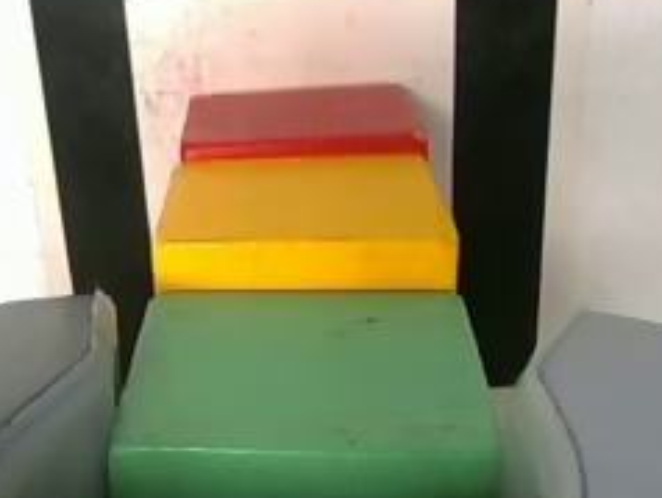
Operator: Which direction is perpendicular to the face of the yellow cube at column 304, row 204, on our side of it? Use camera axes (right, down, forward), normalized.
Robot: [0.02, -0.94, -0.33]
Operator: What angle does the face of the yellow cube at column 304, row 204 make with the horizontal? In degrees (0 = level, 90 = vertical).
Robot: 89 deg
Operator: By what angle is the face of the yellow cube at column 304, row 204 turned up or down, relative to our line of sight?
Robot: 73 deg up
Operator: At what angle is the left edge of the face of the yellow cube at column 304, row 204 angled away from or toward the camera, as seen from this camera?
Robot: 2 deg toward
